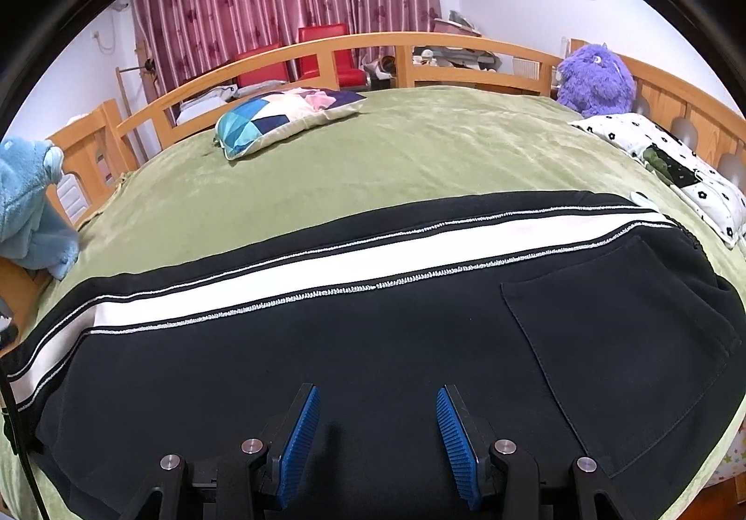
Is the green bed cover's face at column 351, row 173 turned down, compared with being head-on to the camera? no
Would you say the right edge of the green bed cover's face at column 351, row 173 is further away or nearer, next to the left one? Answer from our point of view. nearer
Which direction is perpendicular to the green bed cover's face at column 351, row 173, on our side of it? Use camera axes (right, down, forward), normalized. x=-0.10, y=-0.74, z=-0.66
